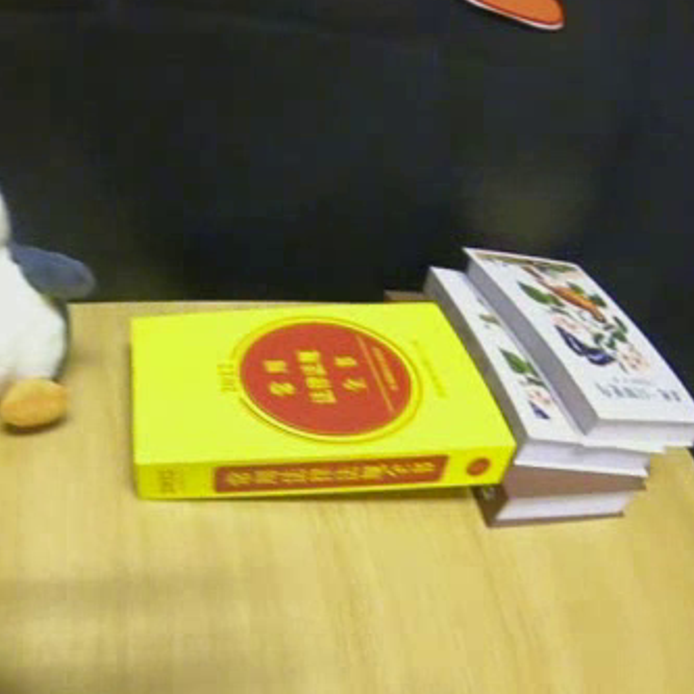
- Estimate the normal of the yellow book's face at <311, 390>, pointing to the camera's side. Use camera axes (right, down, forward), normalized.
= [0.10, -0.79, -0.61]
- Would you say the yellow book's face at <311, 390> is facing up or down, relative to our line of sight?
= up
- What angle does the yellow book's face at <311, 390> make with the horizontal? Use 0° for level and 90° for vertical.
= 7°
